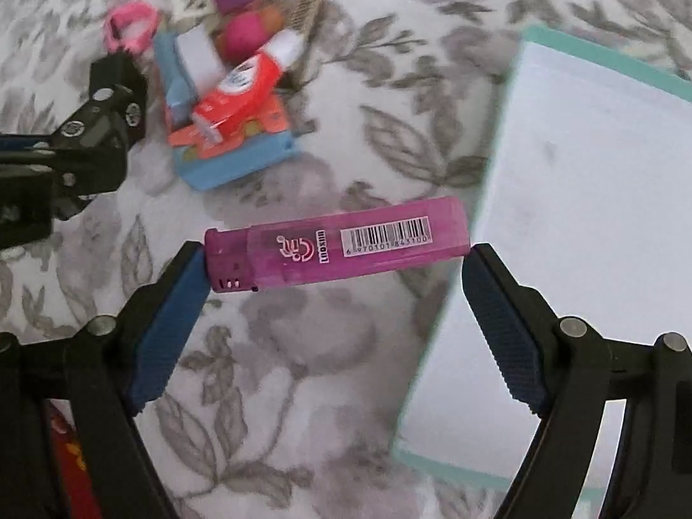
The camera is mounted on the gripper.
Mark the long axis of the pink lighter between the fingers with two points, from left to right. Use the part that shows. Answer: [206, 264] and [466, 220]
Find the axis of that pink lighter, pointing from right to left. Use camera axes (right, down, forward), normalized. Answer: x=-0.99, y=0.17, z=0.01
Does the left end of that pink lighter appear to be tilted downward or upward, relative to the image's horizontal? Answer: Down.
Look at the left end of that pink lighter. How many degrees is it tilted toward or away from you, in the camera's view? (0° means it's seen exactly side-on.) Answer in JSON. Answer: {"direction": "away", "degrees": 1}
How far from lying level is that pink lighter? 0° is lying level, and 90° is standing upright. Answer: 5 degrees.
